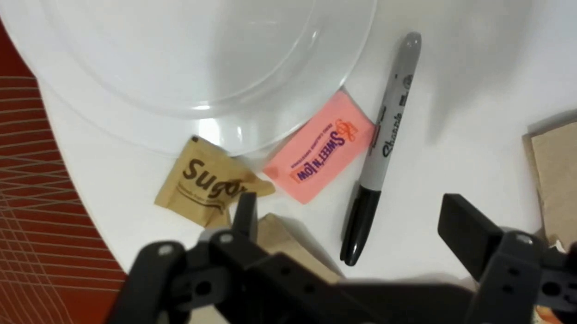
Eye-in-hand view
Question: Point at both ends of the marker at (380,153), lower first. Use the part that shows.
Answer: (347,265) and (415,32)

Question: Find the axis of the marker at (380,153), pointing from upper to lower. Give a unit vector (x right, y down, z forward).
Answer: (-0.21, 0.95, 0.22)

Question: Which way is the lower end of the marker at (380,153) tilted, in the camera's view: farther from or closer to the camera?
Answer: farther

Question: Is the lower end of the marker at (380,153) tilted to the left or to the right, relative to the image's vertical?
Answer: left

